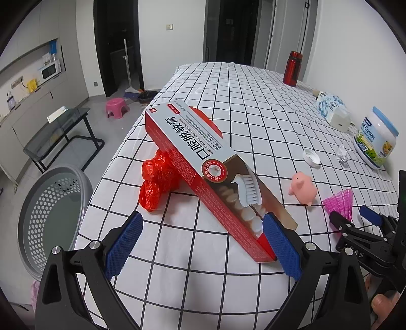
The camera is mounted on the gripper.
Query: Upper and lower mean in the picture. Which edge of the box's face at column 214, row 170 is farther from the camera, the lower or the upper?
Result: upper
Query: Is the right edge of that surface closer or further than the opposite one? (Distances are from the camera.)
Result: further
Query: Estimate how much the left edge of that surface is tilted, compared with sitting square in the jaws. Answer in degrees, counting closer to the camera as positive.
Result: 15
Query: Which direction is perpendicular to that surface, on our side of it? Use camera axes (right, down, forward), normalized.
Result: [0.27, -0.51, -0.82]
